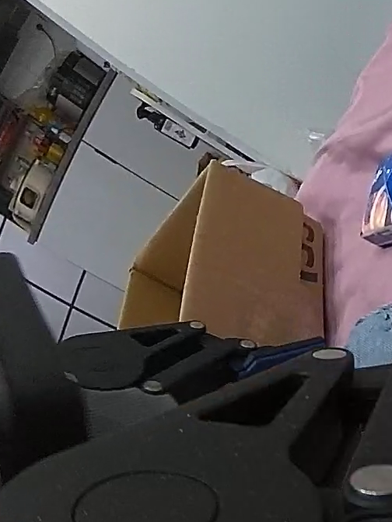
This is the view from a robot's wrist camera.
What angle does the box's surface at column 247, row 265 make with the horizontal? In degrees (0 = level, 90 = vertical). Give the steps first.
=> Normal (right, down, forward): [0.40, -0.52, -0.76]
Up: [-0.88, -0.45, -0.15]
Result: 90°
